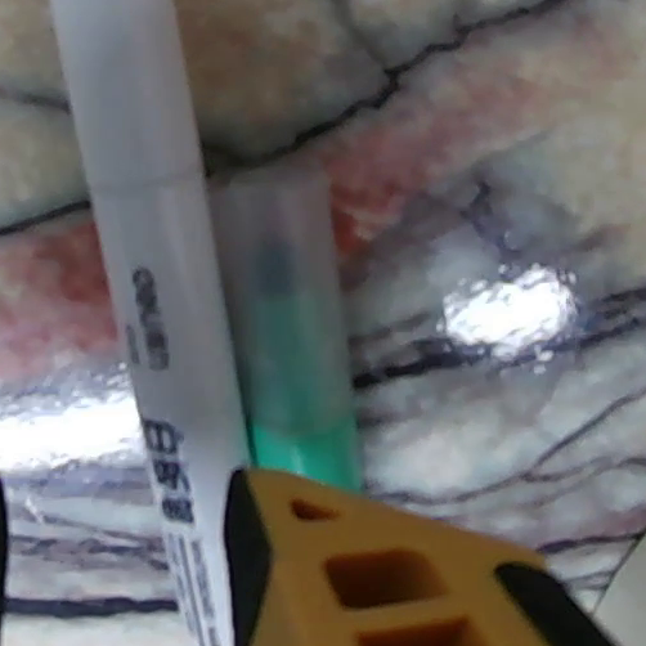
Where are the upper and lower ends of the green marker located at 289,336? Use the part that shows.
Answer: 263,169 and 310,499
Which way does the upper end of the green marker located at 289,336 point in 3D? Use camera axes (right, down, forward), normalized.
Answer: [-0.14, -0.93, -0.33]
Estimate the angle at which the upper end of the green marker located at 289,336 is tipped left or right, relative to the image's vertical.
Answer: Left by 8 degrees.
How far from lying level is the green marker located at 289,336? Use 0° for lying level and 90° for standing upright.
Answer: 5 degrees.
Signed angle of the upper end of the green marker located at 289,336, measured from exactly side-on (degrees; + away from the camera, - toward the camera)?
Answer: -21
